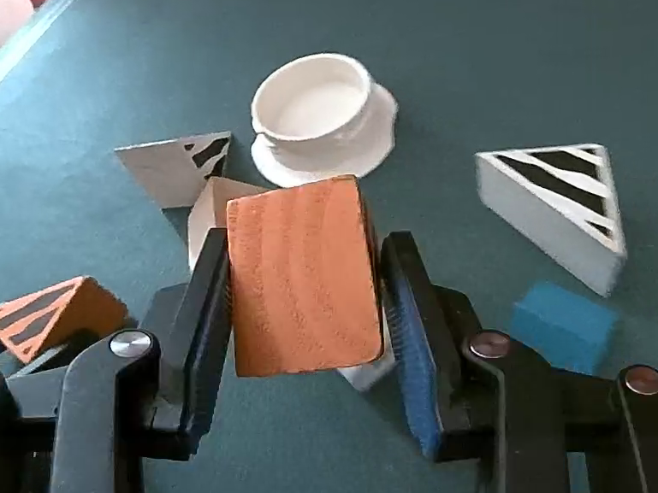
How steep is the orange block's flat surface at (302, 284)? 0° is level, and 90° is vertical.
11°
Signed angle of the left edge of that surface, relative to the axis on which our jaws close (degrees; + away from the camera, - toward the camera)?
13
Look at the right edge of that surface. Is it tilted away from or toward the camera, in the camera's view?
toward
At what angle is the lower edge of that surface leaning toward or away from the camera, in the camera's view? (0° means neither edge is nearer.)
16° toward
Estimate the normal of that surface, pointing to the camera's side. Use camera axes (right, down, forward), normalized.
x=-0.18, y=-0.34, z=-0.92
